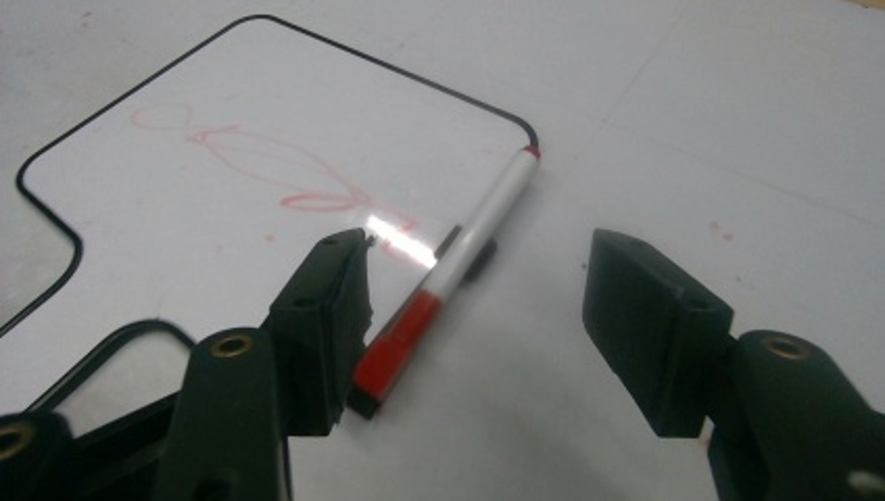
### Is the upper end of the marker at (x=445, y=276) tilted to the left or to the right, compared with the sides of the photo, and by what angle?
Right by 35°.

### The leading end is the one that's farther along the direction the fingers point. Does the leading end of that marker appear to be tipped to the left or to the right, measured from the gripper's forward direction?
Right.

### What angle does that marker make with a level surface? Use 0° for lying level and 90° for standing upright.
3°.

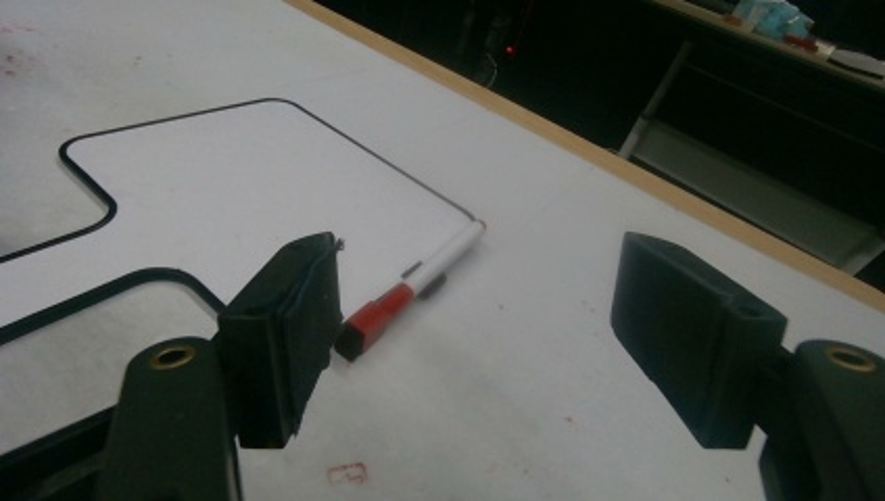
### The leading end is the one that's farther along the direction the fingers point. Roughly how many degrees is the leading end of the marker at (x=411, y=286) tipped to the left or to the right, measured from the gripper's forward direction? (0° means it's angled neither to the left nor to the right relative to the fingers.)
Right by 31°.

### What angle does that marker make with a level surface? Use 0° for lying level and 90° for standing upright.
2°.

